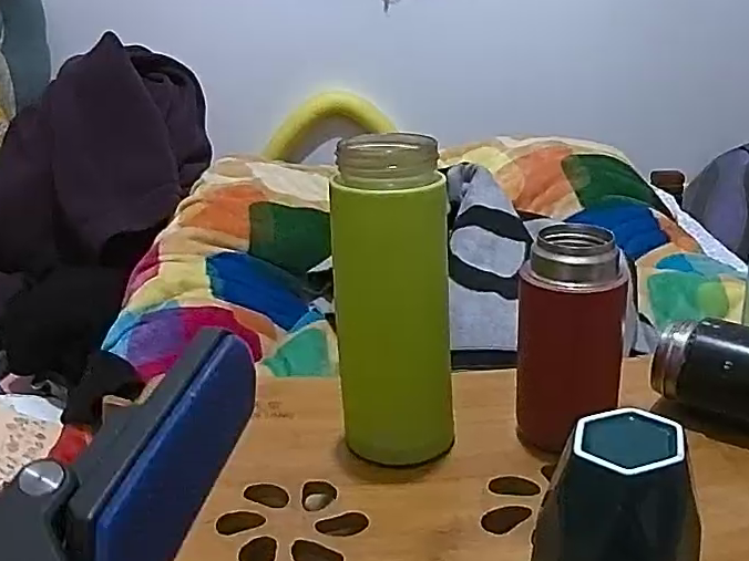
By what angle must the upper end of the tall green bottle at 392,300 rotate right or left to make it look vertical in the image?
Turn it 3° right.
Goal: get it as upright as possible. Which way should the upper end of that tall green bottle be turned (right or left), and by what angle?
Turn it 1° right.
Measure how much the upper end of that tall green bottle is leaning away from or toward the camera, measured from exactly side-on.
24° toward.
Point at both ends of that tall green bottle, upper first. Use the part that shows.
385,134 and 405,464
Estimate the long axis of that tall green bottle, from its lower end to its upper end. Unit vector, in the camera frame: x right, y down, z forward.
[-0.05, -0.93, -0.36]
